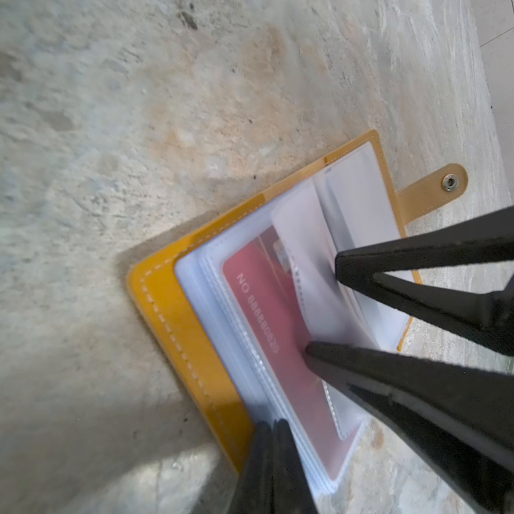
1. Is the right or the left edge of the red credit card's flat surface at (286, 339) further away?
the right edge
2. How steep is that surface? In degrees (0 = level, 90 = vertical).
3 deg
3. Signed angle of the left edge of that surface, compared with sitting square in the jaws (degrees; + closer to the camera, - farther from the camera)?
44
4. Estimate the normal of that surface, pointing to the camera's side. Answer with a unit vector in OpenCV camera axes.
x=0.67, y=-0.17, z=-0.73
